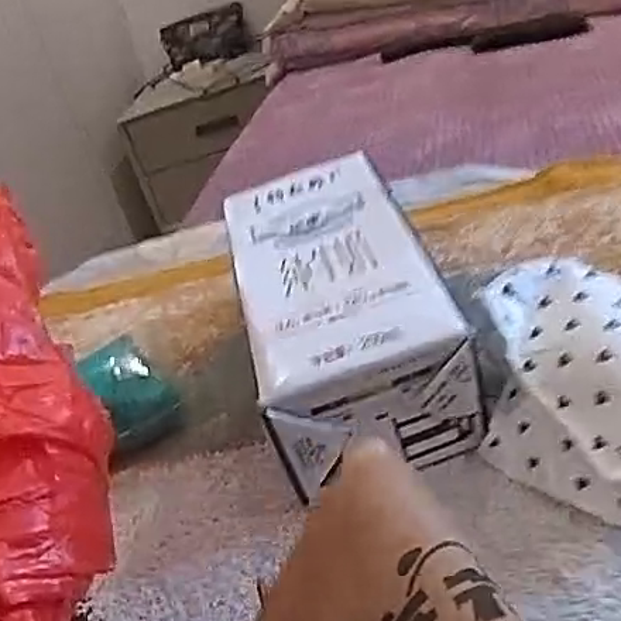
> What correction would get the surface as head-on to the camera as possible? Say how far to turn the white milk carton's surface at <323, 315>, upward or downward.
Turn it 59° down.
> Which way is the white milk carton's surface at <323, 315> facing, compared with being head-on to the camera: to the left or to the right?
Left.
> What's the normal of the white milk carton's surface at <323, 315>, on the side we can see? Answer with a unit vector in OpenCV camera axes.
(-0.29, -0.82, -0.49)
